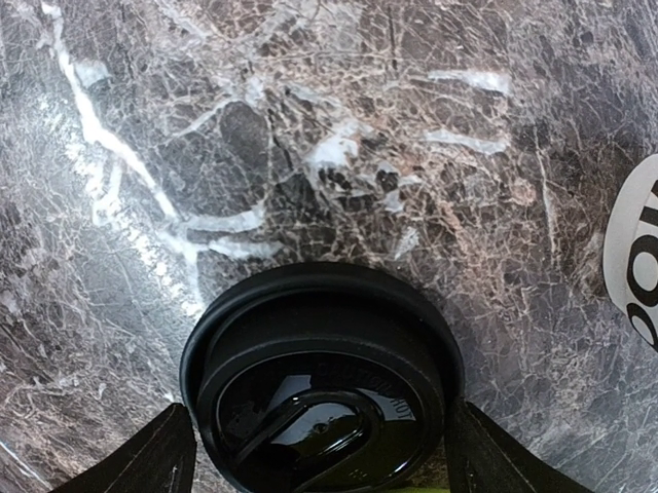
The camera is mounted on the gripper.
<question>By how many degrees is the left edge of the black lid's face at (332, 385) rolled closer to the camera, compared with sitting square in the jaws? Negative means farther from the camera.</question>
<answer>-1</answer>
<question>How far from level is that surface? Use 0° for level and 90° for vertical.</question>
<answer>1°.</answer>
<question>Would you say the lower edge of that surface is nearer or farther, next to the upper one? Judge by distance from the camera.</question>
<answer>Farther.</answer>
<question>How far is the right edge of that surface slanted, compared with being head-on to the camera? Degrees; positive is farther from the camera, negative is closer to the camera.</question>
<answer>1</answer>
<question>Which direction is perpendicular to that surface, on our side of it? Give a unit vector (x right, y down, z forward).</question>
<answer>[0.01, 0.29, -0.96]</answer>
